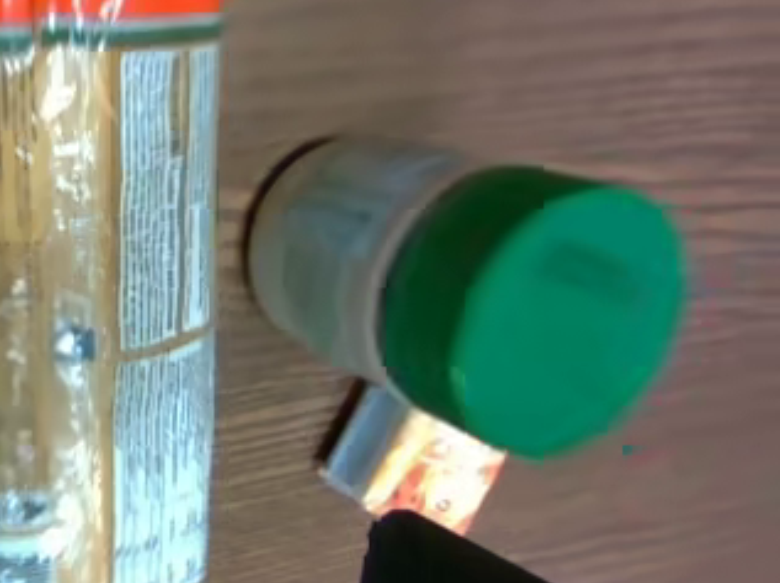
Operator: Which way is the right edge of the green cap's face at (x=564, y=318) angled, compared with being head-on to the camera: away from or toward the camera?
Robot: away from the camera
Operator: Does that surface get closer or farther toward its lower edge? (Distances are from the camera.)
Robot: farther
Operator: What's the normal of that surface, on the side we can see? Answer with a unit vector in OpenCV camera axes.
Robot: x=0.64, y=0.30, z=-0.70
